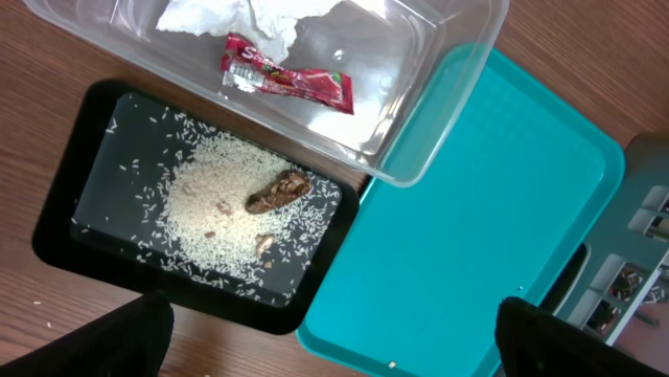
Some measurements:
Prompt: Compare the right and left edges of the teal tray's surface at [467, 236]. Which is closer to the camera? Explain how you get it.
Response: Normal (right, down, forward): (0.18, 0.22, -0.96)
Result: The left edge

